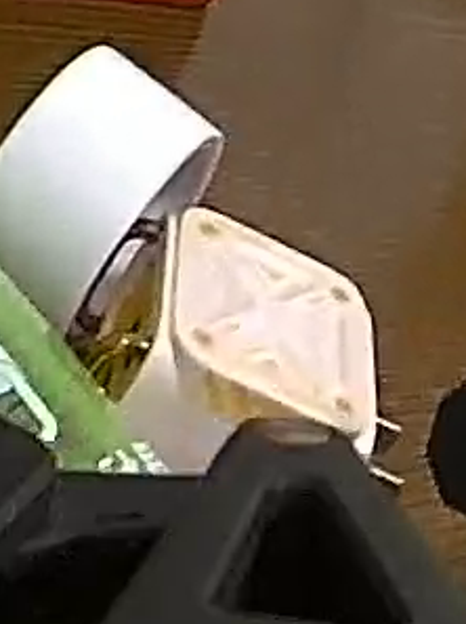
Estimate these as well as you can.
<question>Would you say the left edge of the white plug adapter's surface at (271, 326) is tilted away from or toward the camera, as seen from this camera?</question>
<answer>Toward.</answer>
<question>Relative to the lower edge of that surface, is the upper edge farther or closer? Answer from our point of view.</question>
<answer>Farther.</answer>
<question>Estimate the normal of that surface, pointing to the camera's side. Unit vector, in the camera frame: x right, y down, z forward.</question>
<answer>[0.50, -0.68, -0.54]</answer>
